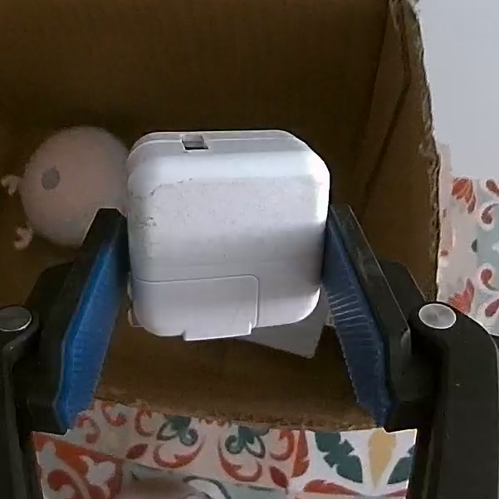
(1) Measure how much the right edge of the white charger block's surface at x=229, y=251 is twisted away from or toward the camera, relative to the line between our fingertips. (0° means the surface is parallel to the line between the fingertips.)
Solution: away by 10 degrees
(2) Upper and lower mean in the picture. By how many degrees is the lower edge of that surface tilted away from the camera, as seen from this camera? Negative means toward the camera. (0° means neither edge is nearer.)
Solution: 30
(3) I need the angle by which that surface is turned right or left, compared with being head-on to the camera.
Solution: right by 12 degrees
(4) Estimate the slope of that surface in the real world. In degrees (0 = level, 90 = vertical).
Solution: 45 degrees
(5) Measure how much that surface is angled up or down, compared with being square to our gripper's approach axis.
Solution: up by 4 degrees
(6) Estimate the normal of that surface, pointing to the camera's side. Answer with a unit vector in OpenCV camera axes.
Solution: [0.22, 0.48, -0.85]
